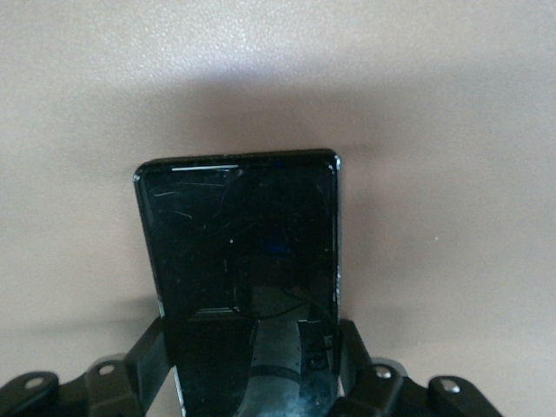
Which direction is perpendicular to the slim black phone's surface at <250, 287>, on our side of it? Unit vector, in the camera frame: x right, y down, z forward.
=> x=-0.03, y=0.28, z=-0.96
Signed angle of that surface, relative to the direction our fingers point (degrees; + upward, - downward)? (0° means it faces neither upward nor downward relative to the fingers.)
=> -10
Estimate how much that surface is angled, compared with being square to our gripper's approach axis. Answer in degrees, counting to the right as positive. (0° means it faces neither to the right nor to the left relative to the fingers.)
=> -2
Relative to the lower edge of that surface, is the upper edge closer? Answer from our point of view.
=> Yes
